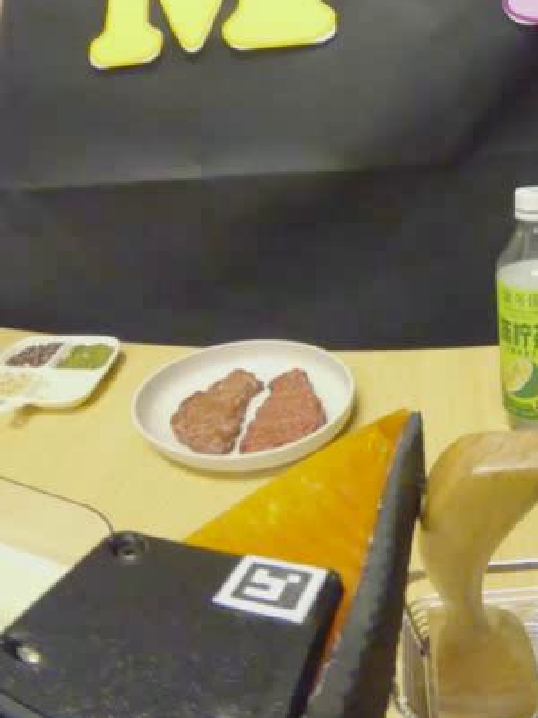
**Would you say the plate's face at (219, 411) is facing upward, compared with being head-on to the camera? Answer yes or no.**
Yes

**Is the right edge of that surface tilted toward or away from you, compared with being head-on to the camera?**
Toward me

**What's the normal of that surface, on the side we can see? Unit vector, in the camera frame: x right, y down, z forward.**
(-0.18, -0.85, -0.50)

